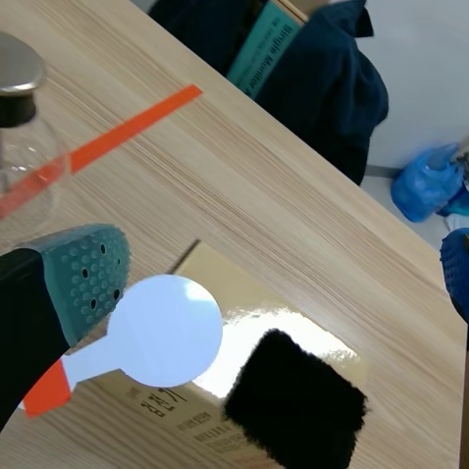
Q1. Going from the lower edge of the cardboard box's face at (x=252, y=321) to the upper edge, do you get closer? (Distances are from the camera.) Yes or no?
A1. no

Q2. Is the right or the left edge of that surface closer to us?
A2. left

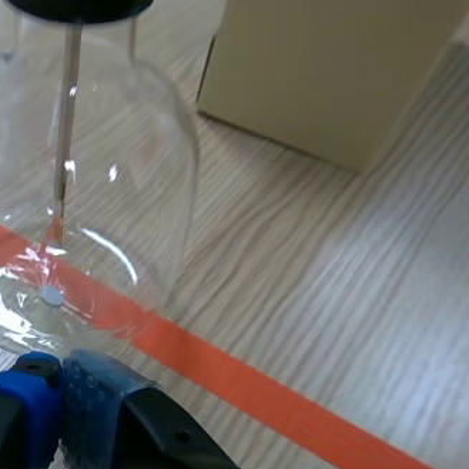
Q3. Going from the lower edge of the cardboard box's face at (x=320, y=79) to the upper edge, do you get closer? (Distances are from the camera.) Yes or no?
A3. yes

